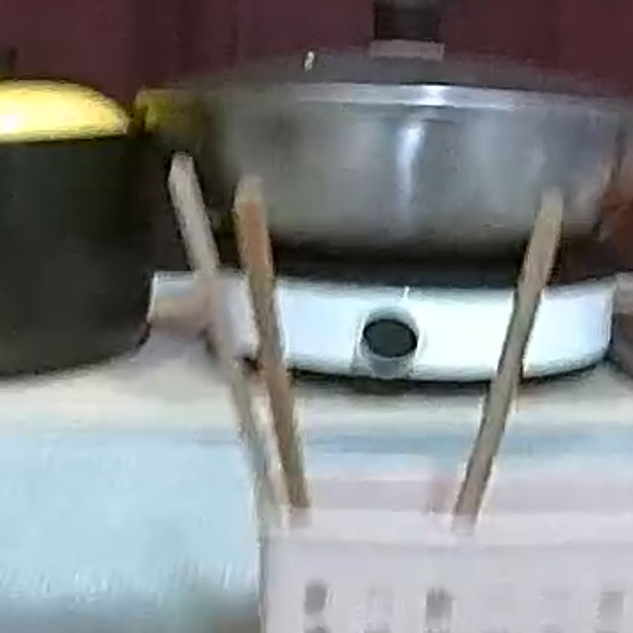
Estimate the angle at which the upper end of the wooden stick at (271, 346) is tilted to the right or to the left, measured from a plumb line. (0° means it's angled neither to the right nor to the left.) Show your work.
Ends: upper (243, 178); lower (298, 515)
Axis, lower to upper (right, down, forward): (-0.13, -0.90, -0.41)
Up: (0.02, -0.99, -0.16)
Result: Left by 9°.
